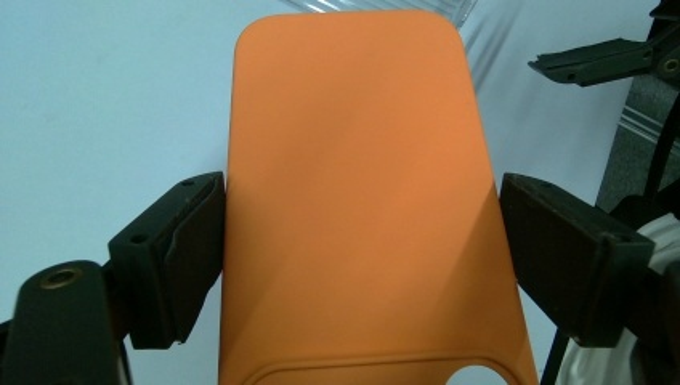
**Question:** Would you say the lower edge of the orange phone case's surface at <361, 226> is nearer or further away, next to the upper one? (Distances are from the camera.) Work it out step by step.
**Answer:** Normal (right, down, forward): [0.02, -0.33, -0.94]
Result: nearer

